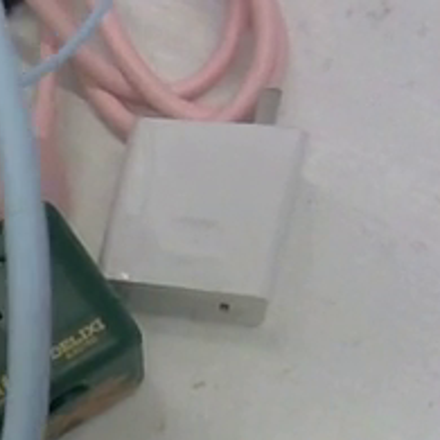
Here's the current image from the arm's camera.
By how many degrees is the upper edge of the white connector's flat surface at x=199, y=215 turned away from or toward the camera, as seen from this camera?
Away by 24 deg.
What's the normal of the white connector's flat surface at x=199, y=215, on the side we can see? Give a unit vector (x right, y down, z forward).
(0.07, -0.40, -0.92)
